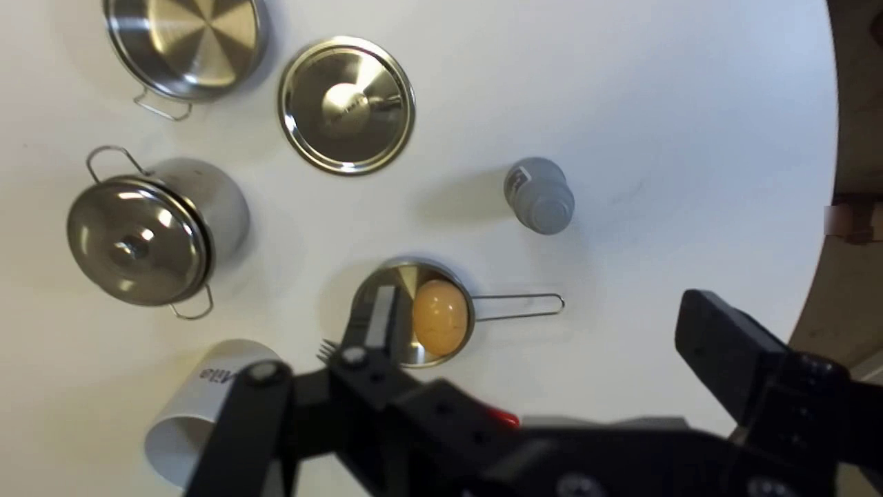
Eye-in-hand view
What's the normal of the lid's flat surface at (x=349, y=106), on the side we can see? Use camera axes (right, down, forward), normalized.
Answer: x=-0.05, y=0.36, z=-0.93
